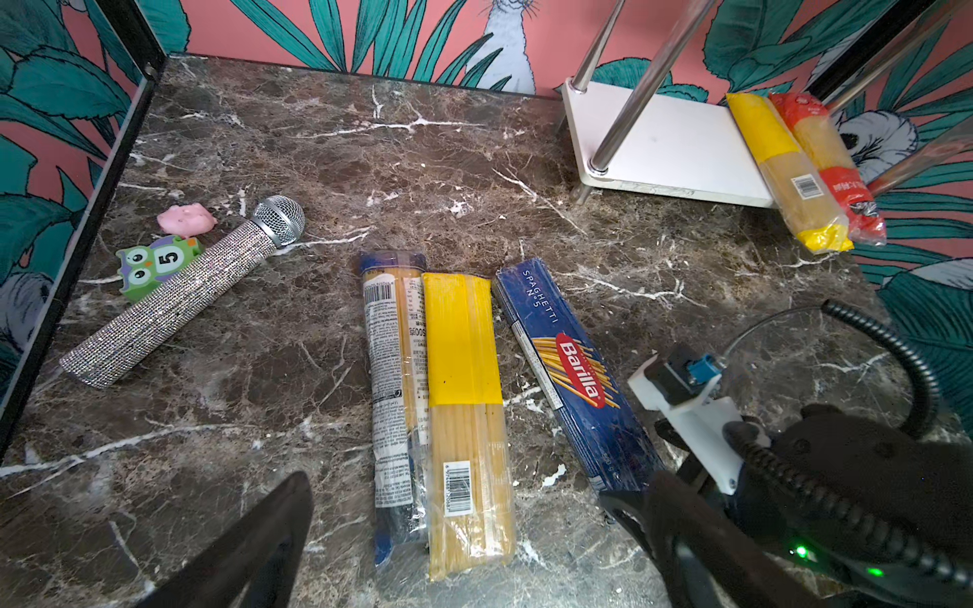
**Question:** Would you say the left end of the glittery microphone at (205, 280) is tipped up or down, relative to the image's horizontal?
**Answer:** Down

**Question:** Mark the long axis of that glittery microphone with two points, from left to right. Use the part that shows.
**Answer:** (76, 377) and (301, 207)

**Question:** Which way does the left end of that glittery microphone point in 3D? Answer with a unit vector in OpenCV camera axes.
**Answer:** (-0.58, 0.69, -0.44)

